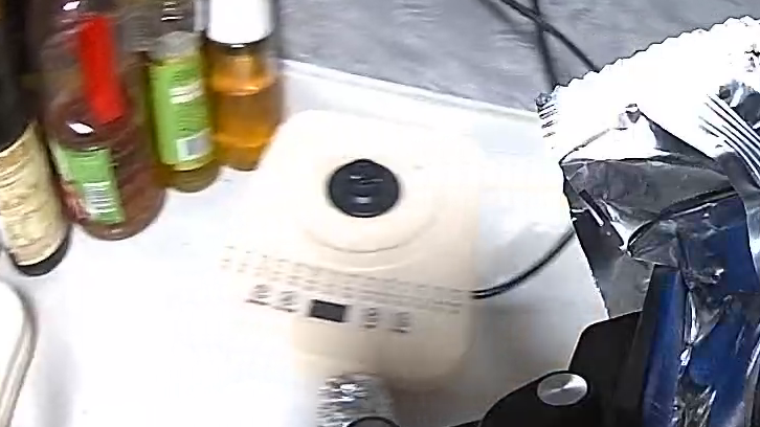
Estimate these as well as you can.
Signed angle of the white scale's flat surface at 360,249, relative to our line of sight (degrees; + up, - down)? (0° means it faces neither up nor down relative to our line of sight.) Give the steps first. Normal (right, down, forward): x=0.01, y=-0.72, z=-0.69
Result: 43
